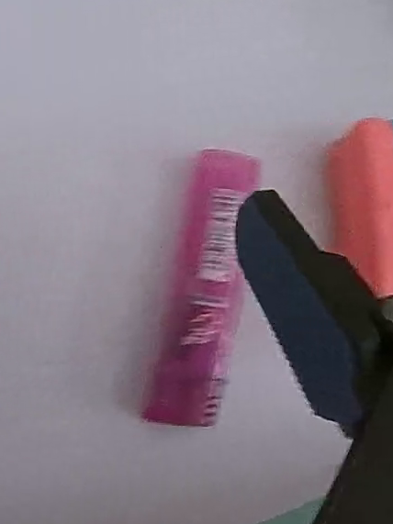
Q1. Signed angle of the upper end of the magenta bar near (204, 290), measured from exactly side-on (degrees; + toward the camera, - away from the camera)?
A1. -5

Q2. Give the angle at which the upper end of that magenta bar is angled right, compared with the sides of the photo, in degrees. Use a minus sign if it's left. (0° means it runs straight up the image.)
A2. 8

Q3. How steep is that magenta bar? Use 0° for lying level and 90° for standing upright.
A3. 1 deg

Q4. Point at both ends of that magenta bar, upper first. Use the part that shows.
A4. (218, 150) and (182, 427)

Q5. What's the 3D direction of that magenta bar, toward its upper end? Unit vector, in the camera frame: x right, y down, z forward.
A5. [0.10, -0.99, 0.13]

